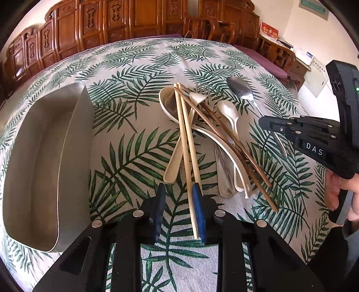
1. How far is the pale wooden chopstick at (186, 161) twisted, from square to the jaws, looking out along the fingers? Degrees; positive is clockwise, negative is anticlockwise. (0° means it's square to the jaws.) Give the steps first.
Ends: upper (176, 83); lower (195, 239)
Axis, lower to upper (right, down, forward): x=-0.10, y=-0.92, z=0.37
Fingers: x=-0.01, y=-0.22, z=0.98
Result: -7
